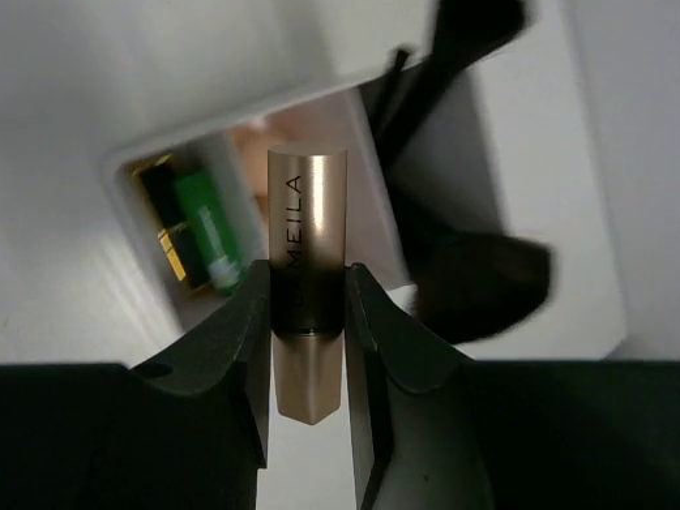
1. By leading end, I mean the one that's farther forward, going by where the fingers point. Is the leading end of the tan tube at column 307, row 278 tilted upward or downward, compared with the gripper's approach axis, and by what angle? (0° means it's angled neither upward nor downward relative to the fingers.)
upward by 57 deg
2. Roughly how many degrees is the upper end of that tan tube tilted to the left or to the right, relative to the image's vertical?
to the left by 1 deg
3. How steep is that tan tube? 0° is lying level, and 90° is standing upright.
6 deg
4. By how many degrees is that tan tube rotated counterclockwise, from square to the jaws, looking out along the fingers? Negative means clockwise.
1
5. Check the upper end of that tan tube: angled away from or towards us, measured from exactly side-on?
towards us
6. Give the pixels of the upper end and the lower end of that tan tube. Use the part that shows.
column 304, row 142 and column 309, row 423
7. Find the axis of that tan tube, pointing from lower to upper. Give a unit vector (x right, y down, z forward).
x=0.00, y=-0.93, z=-0.36
